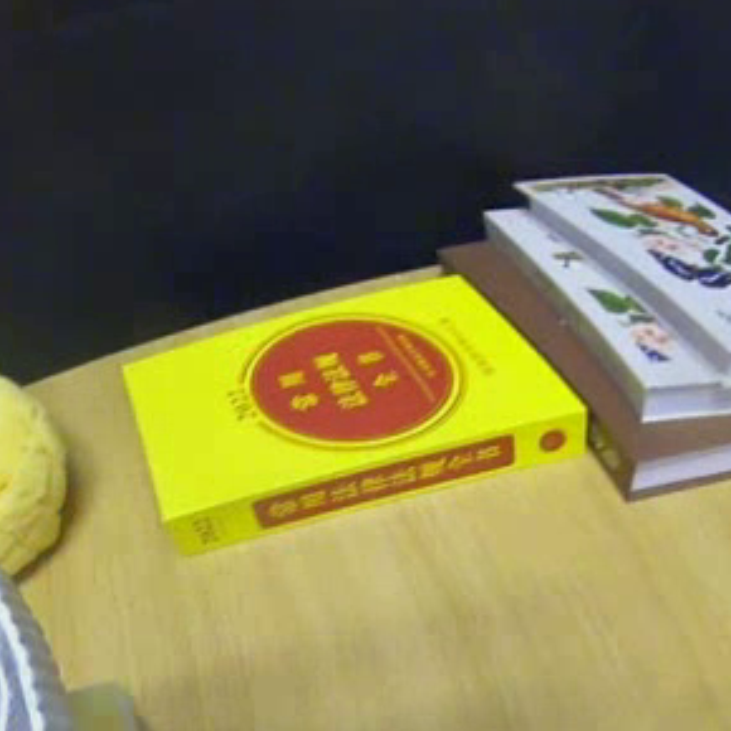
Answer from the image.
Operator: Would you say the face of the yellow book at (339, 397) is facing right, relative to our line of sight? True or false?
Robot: False
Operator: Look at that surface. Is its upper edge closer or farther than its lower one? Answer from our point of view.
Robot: Farther
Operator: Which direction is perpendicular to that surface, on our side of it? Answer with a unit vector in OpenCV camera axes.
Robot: (-0.14, -0.79, -0.60)
